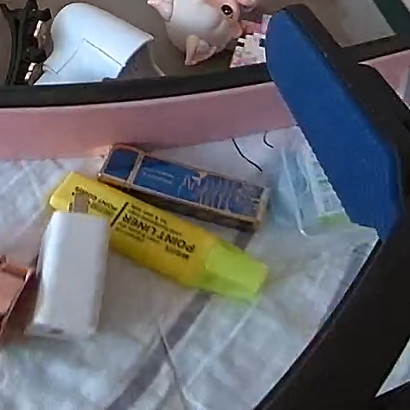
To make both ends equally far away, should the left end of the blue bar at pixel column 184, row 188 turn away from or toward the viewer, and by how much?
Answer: Turn it away from the viewer by 4°.
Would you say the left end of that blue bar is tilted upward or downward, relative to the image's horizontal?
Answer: Upward.
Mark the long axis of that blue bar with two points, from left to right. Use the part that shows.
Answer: column 105, row 159 and column 265, row 213
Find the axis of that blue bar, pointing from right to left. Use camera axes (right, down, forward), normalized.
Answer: [-0.93, -0.36, -0.11]
